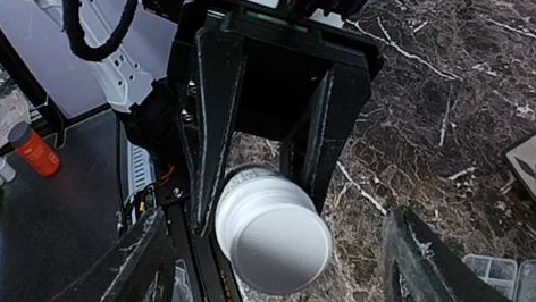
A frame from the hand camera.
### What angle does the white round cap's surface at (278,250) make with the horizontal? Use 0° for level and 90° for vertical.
50°

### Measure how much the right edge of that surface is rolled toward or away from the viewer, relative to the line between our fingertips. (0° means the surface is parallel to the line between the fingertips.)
Away by 7°

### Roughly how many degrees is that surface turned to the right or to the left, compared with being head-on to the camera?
Right by 7°

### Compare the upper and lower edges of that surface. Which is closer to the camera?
Upper

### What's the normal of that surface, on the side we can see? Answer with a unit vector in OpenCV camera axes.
(0.08, 0.16, -0.98)

